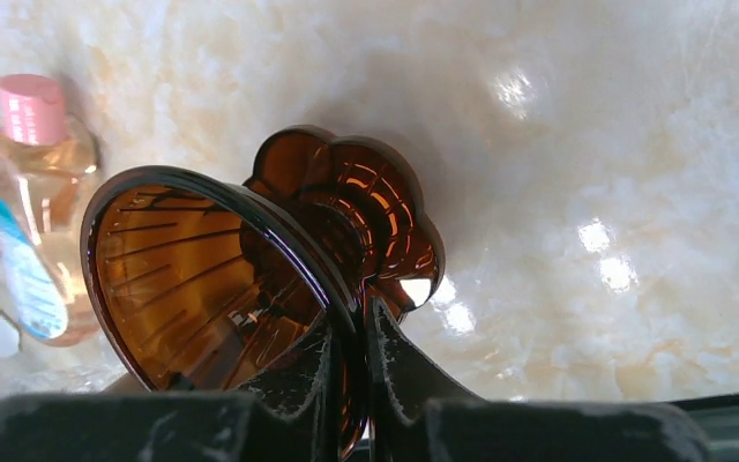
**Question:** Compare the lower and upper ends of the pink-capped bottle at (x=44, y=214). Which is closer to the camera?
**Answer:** upper

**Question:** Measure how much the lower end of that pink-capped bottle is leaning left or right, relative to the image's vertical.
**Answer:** right by 2 deg

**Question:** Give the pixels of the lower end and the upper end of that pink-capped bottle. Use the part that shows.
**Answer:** (x=50, y=347) and (x=38, y=75)

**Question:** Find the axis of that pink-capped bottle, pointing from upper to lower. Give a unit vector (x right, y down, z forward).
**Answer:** (-0.28, 0.87, 0.41)

